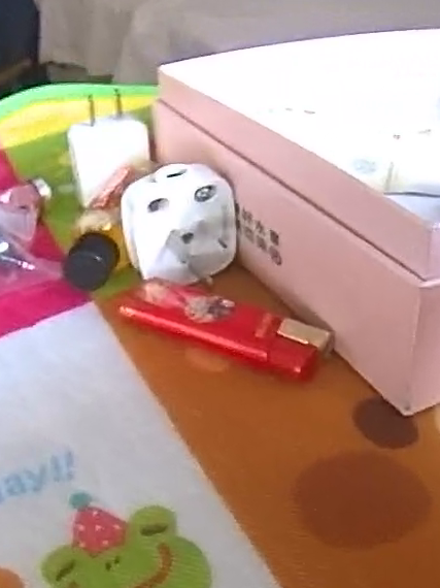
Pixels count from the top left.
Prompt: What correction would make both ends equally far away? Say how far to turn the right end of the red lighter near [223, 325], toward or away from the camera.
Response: Turn it away from the camera by 31 deg.

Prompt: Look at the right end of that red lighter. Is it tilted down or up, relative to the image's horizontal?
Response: Down.

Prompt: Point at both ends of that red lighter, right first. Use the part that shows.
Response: [323, 361] and [122, 293]

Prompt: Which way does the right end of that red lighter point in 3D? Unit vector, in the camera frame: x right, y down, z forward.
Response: [0.81, 0.28, -0.52]

